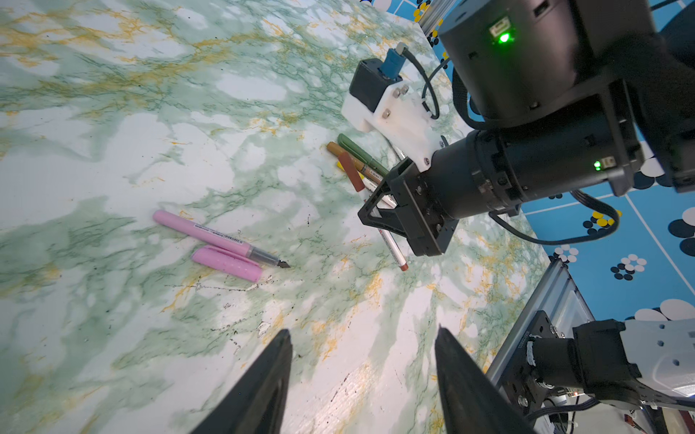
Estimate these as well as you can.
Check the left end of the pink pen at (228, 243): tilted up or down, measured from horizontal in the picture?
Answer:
Up.
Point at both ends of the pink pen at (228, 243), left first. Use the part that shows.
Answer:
(153, 214) and (289, 267)
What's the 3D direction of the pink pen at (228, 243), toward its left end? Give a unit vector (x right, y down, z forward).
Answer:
[-0.85, -0.41, -0.34]
